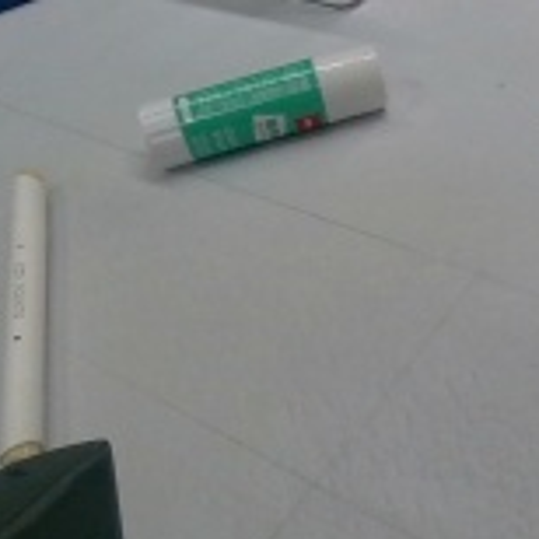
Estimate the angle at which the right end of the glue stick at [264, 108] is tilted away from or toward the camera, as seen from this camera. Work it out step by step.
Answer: Ends: right [381, 73]; left [144, 144]
Axis, left to right (right, down, forward): [0.95, -0.31, -0.08]
Result: toward the camera by 1°
